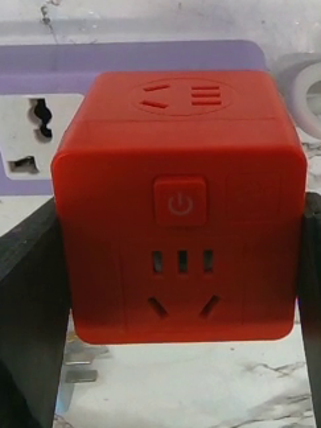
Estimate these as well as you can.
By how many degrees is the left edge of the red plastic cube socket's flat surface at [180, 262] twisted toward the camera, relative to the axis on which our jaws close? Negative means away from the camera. 3
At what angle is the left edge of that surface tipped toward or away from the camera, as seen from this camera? 0°.
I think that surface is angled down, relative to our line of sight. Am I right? Yep.
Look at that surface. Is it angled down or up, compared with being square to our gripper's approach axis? Up.
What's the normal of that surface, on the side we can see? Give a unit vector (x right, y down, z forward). (-0.04, 0.52, -0.85)
